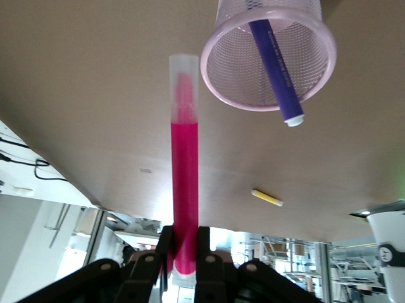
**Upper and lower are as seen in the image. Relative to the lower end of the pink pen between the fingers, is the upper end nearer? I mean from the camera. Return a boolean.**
true

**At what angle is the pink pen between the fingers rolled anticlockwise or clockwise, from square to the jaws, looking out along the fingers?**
0°

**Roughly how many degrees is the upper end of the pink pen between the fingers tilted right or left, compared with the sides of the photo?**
left by 1°

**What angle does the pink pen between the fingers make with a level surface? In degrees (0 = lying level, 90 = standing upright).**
52°

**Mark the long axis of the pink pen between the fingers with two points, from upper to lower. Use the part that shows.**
(182, 54) and (187, 275)

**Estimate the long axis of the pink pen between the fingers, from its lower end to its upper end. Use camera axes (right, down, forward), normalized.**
(-0.01, -0.98, -0.18)

